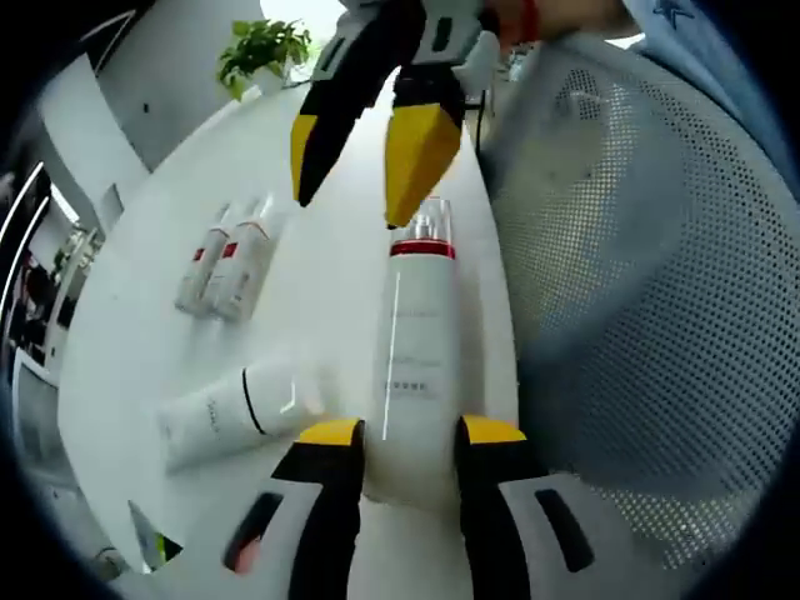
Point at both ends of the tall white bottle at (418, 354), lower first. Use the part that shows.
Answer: (409, 509) and (423, 197)
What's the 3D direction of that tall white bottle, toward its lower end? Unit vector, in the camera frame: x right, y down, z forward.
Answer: x=-0.07, y=0.85, z=-0.53
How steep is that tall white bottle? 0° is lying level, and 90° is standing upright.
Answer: 4 degrees
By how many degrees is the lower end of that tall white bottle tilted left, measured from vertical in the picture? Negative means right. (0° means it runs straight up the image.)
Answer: 3
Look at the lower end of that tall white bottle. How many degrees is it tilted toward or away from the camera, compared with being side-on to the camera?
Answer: 30 degrees toward
